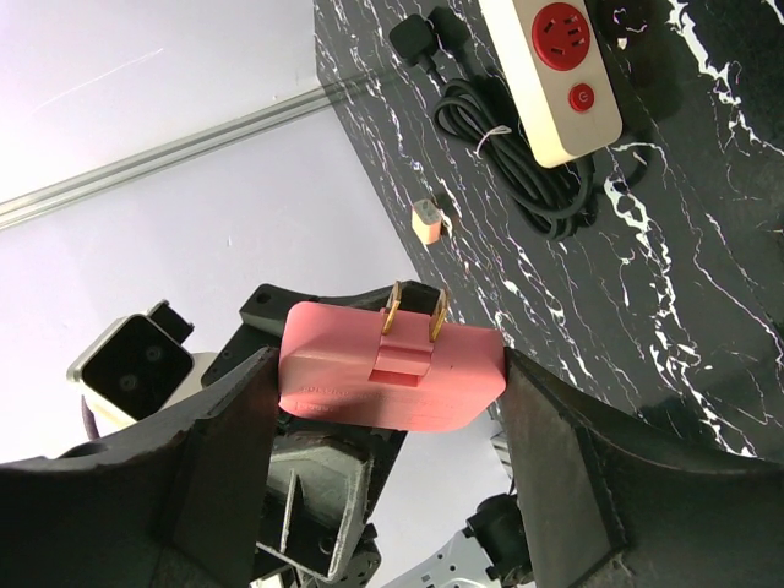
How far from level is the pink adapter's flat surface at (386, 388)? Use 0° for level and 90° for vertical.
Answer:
63°.
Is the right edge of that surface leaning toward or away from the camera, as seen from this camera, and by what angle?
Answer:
Toward by 3°.
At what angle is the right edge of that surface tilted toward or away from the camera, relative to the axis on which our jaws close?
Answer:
Toward by 1°.
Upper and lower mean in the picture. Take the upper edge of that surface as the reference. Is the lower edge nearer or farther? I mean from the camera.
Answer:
Farther.
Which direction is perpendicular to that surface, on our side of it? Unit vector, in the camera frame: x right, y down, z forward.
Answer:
x=-0.03, y=0.70, z=-0.71
